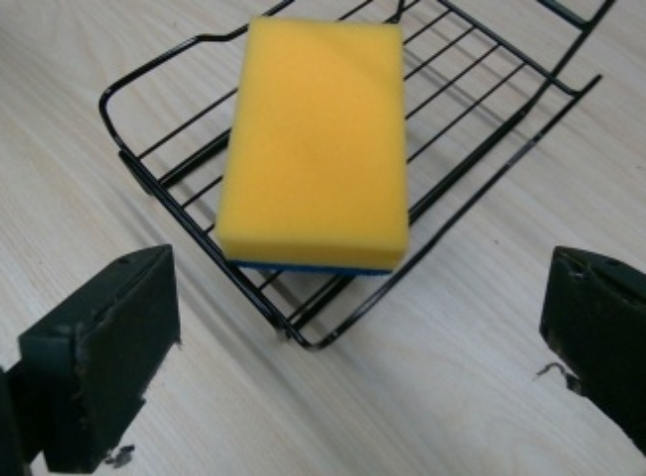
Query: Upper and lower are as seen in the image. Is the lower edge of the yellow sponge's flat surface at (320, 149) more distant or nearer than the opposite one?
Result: nearer
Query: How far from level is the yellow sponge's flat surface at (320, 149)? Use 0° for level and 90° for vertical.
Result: 2 degrees
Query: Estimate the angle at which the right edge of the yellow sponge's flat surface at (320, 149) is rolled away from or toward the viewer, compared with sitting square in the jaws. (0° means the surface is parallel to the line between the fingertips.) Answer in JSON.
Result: {"direction": "away", "degrees": 2}
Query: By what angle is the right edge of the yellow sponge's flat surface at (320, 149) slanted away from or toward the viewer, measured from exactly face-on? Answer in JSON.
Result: {"direction": "away", "degrees": 2}
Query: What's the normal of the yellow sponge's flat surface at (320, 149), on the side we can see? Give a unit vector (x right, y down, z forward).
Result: (0.04, -0.38, -0.93)
